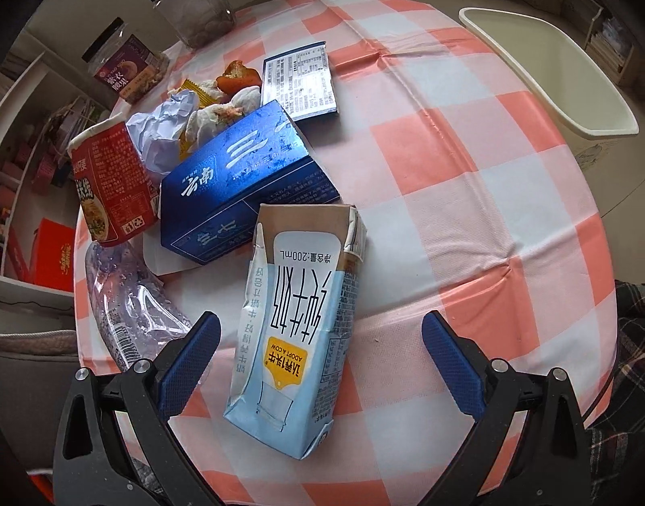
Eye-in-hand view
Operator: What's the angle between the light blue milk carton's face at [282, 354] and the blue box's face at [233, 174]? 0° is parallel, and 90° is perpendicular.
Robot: 9 degrees.
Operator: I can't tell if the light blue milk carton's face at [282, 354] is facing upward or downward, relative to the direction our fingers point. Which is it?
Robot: Up.
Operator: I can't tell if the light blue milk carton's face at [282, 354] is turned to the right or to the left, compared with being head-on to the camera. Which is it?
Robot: Left.
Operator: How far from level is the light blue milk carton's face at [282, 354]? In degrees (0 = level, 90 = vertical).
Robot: 11 degrees.
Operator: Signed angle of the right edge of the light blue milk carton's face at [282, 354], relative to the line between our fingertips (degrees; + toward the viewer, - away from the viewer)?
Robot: 26
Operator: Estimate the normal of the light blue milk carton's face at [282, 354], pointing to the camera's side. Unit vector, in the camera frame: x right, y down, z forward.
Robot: x=-0.44, y=-0.23, z=-0.87
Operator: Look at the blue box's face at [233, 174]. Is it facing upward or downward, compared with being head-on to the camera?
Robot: Up.
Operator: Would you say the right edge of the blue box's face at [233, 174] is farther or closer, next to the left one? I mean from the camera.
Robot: Closer.
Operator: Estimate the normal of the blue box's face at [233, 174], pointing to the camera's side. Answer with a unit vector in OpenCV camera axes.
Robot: x=-0.29, y=-0.20, z=-0.94
